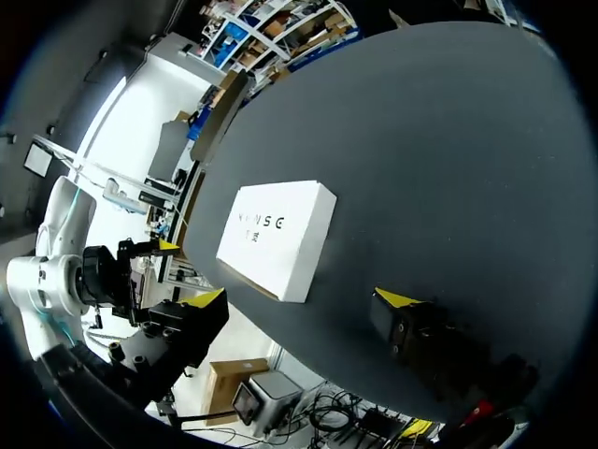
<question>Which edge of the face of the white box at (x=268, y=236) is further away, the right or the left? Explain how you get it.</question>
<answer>Normal (right, down, forward): [-0.63, -0.30, -0.71]
Result: the left edge</answer>
